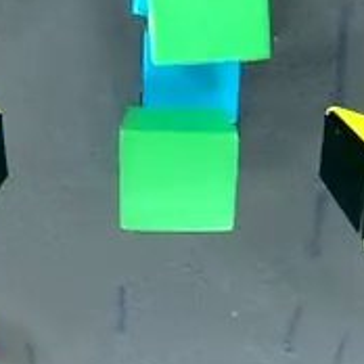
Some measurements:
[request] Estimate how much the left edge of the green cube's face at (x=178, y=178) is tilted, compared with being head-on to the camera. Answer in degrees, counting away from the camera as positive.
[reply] 0
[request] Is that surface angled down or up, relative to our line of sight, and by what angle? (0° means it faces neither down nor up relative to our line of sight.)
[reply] Down by 24°
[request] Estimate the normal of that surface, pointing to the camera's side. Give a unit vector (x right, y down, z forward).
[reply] [0.00, 0.41, -0.91]
